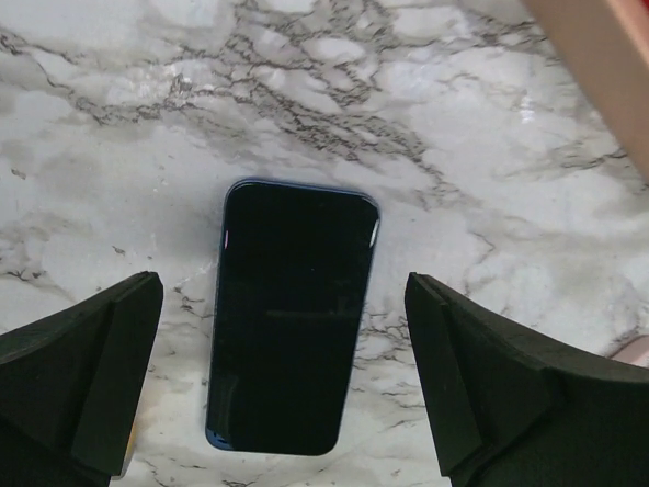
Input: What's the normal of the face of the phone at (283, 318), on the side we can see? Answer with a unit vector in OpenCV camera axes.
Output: [0.11, 0.31, -0.94]
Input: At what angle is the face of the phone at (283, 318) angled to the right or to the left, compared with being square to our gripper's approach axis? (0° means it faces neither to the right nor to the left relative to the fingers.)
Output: 4° to the right
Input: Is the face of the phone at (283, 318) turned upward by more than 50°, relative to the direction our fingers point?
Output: no
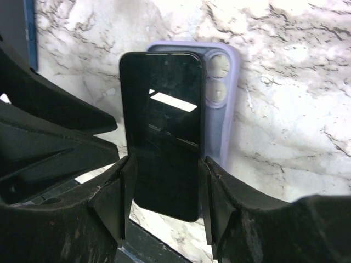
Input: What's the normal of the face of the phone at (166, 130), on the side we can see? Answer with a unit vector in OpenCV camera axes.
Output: [-0.44, 0.33, -0.84]
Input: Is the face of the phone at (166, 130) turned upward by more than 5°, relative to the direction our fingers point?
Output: yes
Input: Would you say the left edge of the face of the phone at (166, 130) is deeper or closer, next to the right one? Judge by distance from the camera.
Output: deeper
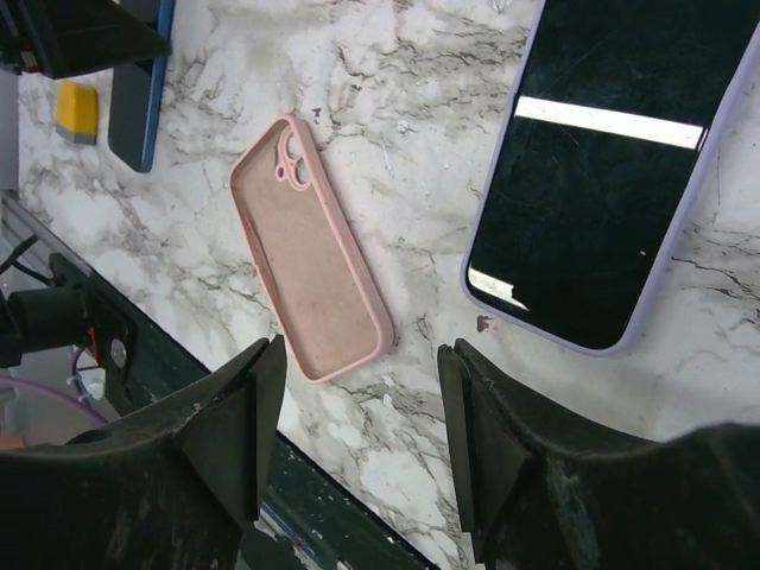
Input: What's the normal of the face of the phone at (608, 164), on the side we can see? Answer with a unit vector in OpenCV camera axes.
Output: [-0.63, 0.10, -0.77]
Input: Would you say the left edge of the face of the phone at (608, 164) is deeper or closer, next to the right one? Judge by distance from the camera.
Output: deeper
